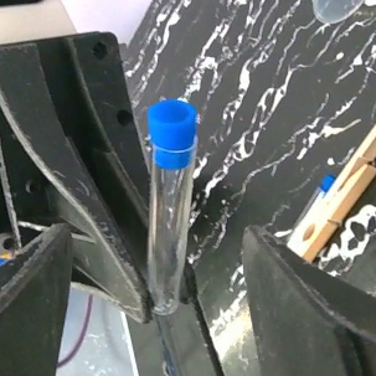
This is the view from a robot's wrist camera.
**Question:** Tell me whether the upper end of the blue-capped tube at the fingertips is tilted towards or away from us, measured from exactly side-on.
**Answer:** towards

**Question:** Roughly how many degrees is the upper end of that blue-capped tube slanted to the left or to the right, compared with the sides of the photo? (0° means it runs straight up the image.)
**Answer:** right by 3°

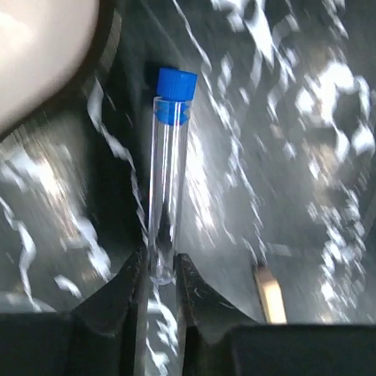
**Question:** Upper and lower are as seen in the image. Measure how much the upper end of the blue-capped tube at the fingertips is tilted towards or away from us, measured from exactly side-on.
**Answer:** towards by 27°

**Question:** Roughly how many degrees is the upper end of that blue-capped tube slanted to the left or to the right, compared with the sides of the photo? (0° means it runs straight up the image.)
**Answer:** right by 4°

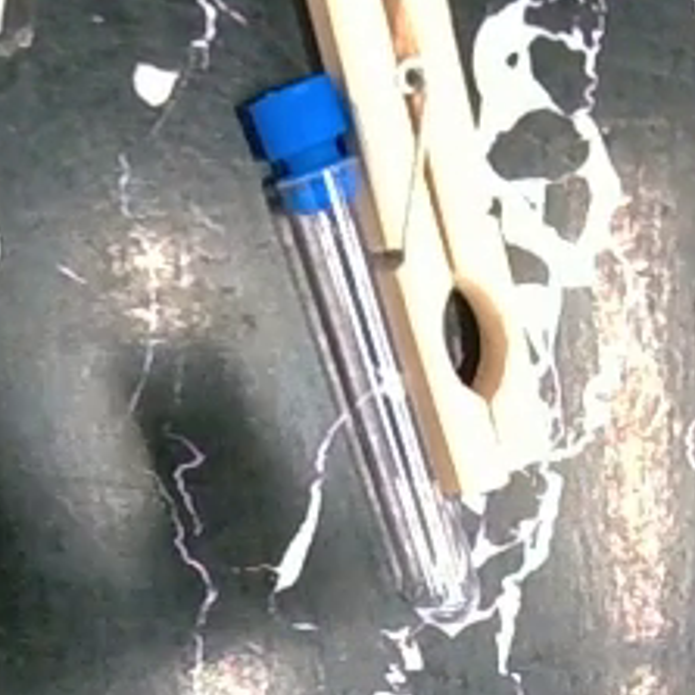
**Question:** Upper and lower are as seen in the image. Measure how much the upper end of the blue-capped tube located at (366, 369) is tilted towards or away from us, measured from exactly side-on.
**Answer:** towards by 16°

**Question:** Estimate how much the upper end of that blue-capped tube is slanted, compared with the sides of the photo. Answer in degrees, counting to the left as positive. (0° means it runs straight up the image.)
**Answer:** 18

